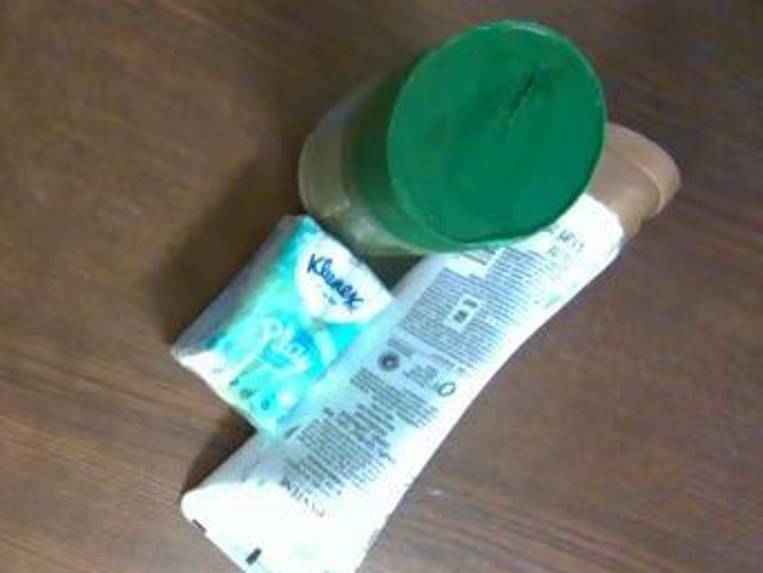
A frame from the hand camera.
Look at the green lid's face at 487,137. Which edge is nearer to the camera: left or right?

left

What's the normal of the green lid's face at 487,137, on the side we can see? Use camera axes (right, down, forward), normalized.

x=0.40, y=0.03, z=-0.92

